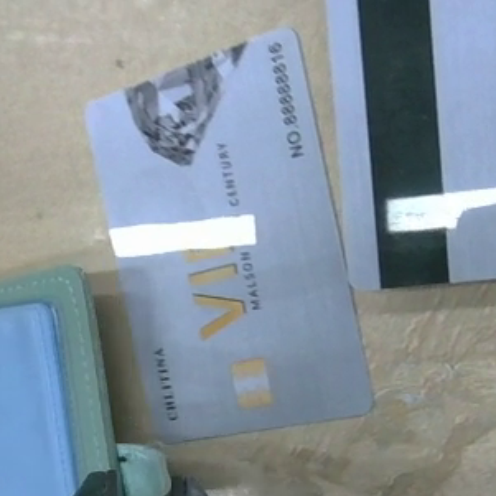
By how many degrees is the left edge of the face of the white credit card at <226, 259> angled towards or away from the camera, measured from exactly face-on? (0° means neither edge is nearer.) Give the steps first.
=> Normal (right, down, forward): [-0.30, -0.02, -0.95]
Result: away from the camera by 19 deg
